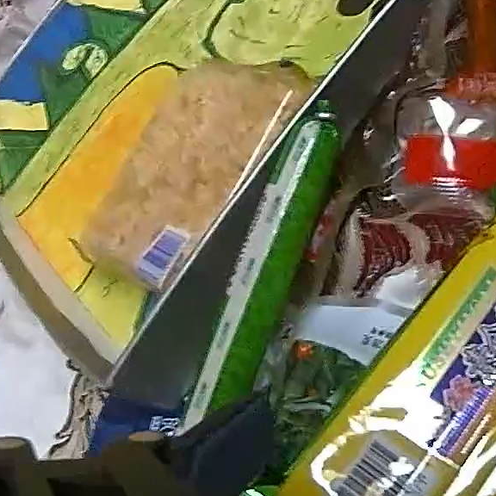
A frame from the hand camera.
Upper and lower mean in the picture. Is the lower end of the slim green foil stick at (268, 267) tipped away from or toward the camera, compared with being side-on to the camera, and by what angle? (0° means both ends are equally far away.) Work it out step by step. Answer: Ends: lower (208, 432); upper (335, 105)
Axis, upper to lower (right, down, forward): x=-0.38, y=0.93, z=-0.04
Result: 1 deg toward the camera
